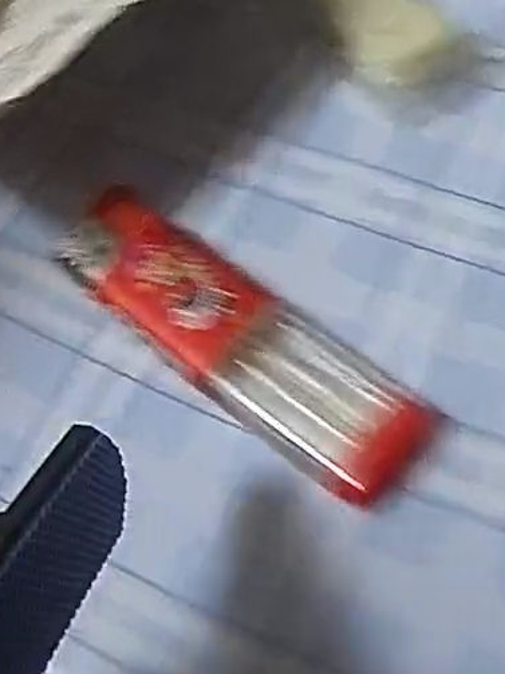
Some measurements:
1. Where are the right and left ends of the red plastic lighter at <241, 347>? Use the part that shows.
<404, 472> and <85, 214>
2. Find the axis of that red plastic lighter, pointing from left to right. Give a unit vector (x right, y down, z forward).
x=0.74, y=0.59, z=-0.32
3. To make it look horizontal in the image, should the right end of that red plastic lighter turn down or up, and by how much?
Turn it 39 deg up
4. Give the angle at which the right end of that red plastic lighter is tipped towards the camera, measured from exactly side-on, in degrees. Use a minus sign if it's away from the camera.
20
